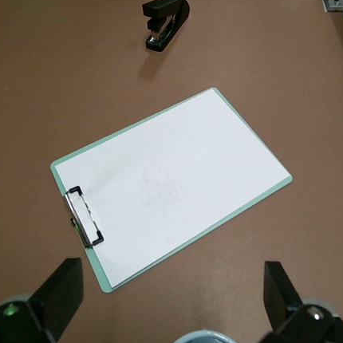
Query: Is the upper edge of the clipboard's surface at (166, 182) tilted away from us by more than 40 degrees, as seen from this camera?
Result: nope
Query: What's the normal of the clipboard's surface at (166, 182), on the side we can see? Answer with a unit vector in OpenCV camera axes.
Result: x=-0.07, y=-0.48, z=-0.88
